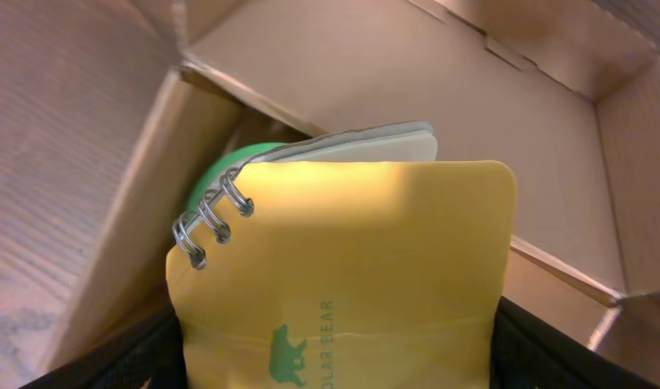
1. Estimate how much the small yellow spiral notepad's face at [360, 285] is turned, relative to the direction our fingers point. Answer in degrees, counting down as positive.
-14
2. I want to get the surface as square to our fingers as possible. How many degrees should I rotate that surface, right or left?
Turn it 4° left.
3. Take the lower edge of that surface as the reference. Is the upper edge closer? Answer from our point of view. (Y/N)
Y
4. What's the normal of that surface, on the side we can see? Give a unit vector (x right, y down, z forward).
x=0.03, y=0.19, z=-0.98
